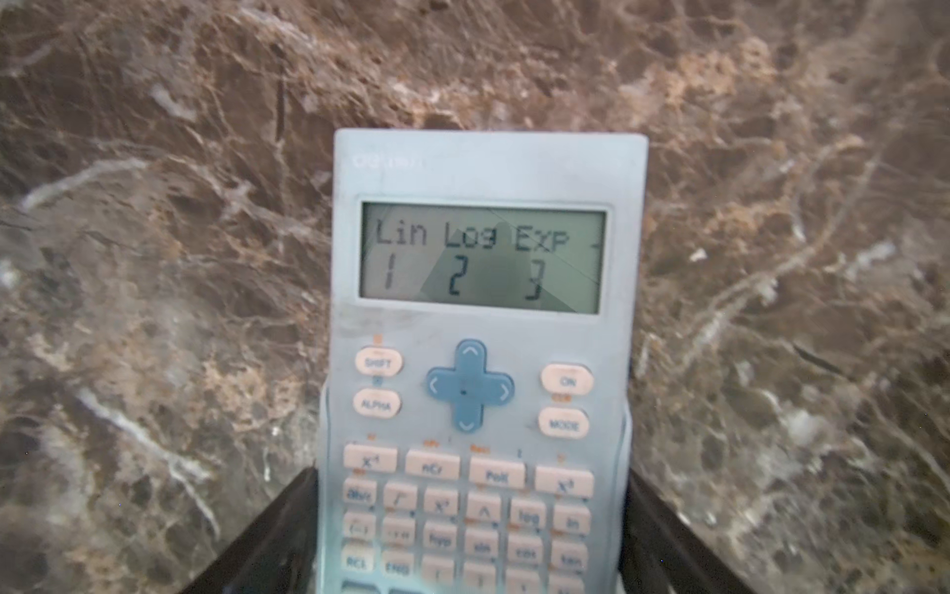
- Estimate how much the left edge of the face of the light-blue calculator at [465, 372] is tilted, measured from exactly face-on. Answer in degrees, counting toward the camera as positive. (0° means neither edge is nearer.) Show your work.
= Normal (right, down, forward): [-0.06, 0.06, -1.00]
Result: -5
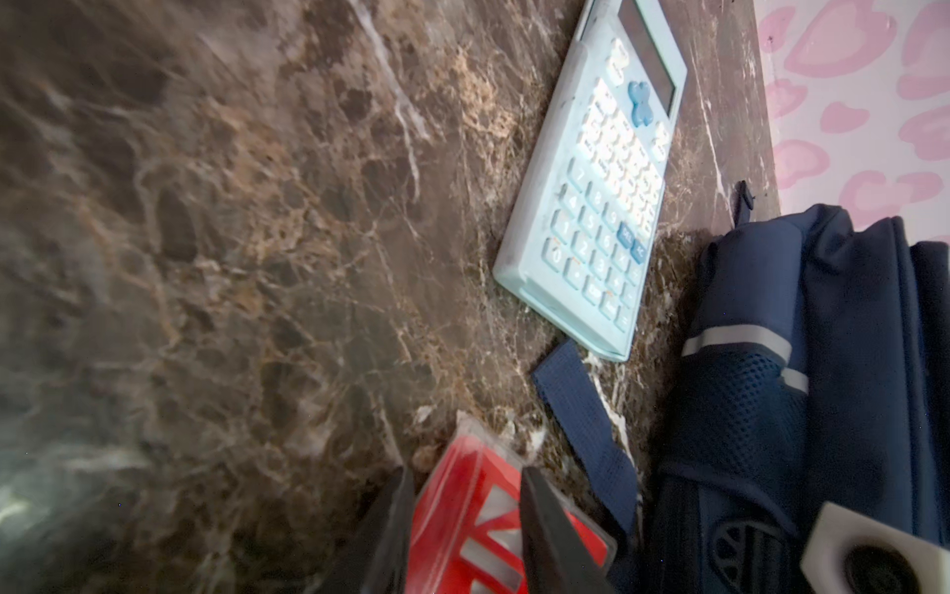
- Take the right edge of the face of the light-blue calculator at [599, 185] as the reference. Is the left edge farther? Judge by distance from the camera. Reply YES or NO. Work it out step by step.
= Normal (right, down, forward): [0.63, 0.00, -0.78]
Result: NO
